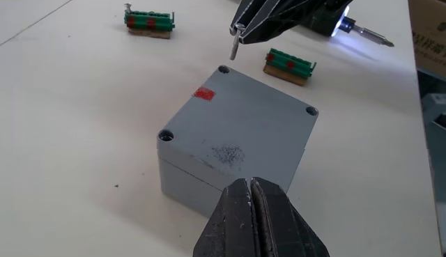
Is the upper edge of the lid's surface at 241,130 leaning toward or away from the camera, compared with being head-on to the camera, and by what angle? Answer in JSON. {"direction": "away", "degrees": 42}
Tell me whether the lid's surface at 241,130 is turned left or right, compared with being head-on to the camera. Right
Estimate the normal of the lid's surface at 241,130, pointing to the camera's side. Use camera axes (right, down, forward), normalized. (0.15, -0.66, -0.73)
